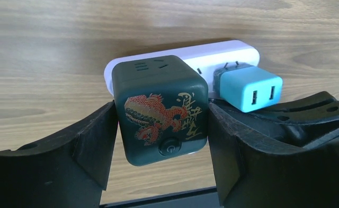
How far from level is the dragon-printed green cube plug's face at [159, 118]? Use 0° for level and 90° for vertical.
11°

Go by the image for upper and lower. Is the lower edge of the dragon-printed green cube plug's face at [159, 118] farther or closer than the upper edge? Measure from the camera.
farther

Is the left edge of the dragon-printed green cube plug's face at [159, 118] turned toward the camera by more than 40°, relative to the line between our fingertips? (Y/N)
N

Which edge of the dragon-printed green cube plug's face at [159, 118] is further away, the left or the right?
the right edge

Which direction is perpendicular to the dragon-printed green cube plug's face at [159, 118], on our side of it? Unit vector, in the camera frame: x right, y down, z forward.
[0.27, 0.39, -0.88]

